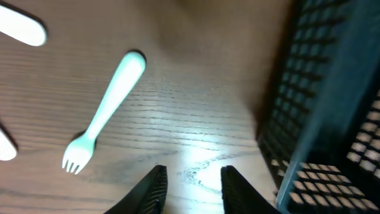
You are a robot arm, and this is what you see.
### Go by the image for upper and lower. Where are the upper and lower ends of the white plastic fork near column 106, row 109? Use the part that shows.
column 141, row 54 and column 66, row 171

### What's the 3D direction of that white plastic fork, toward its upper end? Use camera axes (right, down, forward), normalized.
(0.59, -0.79, -0.20)

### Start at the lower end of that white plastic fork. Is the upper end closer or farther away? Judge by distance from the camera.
Closer

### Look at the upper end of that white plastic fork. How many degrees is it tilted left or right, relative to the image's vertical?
32° right

